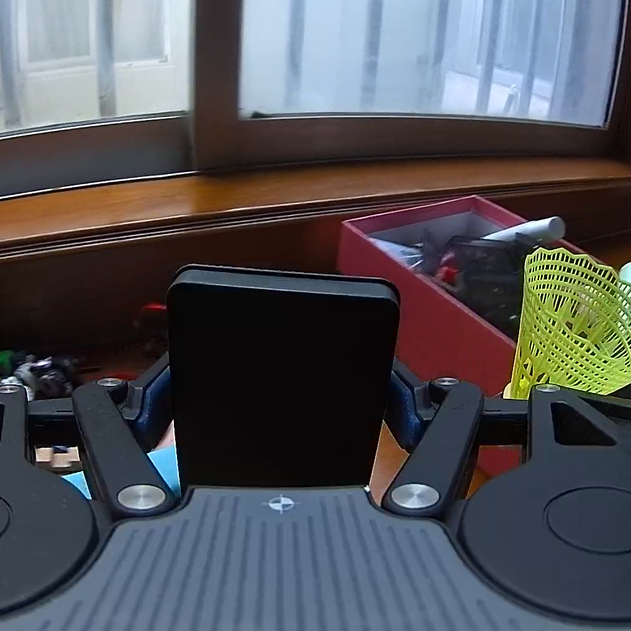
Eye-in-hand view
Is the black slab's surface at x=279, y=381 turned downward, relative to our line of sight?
Yes.
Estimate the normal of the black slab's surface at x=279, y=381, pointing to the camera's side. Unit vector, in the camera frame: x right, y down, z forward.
[0.05, 0.27, -0.96]
